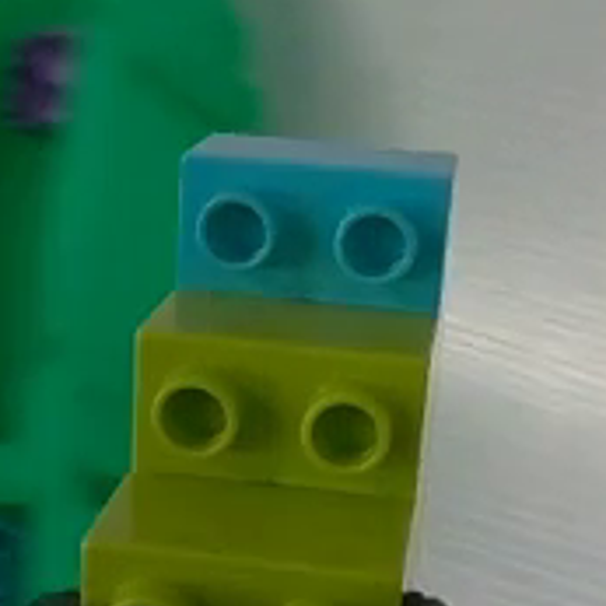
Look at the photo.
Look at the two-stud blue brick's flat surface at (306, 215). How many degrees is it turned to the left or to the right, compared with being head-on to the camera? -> 5 deg left
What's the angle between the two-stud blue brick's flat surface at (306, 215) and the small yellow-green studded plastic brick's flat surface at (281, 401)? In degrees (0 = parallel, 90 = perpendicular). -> 3 deg
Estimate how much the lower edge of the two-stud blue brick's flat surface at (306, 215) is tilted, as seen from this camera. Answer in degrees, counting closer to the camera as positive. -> -1
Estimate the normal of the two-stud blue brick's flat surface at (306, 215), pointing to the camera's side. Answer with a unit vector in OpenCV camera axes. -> [-0.09, 0.09, -0.99]
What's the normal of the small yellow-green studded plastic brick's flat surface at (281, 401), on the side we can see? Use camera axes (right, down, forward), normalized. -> [-0.14, 0.11, -0.98]
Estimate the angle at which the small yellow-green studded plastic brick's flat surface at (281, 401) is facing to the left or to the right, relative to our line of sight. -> 9 deg left
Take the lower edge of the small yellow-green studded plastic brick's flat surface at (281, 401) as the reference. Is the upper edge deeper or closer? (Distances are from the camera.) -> closer
